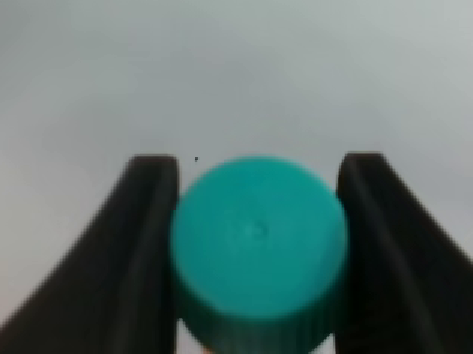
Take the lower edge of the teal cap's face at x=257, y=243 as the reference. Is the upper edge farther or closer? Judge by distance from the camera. Farther.
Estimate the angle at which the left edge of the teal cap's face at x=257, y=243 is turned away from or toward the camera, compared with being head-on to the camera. 0 deg.
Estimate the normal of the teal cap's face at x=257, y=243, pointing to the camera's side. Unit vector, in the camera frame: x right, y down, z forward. [-0.02, -0.60, -0.80]
